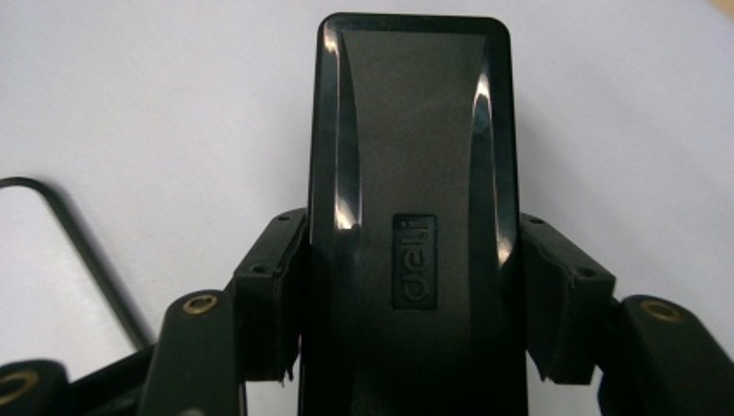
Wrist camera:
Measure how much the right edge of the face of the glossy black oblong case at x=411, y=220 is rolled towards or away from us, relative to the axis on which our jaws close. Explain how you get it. Normal (right, down, forward): (-0.02, -0.18, -0.98)
Line between the fingertips: (1.00, 0.01, 0.01)
Result: towards by 1 deg
